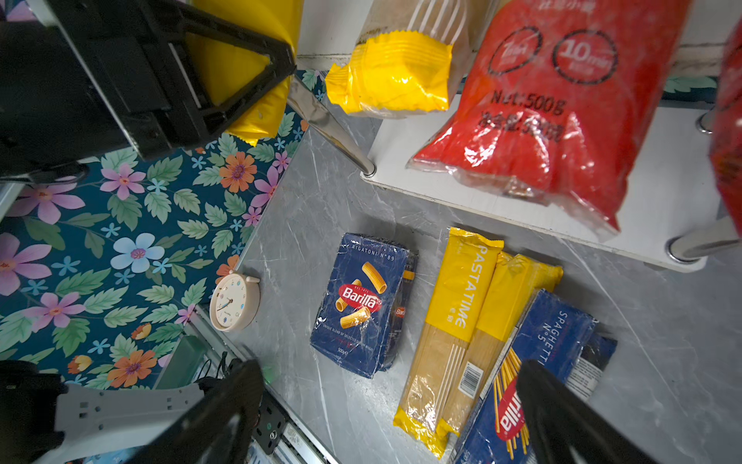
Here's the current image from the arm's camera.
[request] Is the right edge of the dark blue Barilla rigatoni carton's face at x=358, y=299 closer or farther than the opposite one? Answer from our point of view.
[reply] Closer
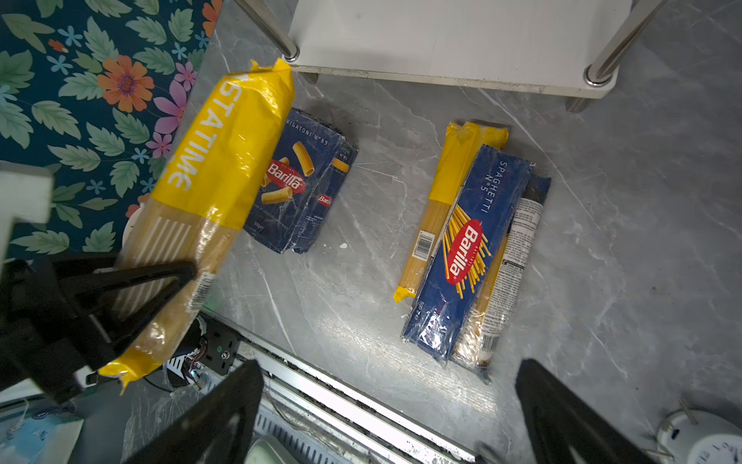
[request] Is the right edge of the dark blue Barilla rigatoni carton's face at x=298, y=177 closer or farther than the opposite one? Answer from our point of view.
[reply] Closer
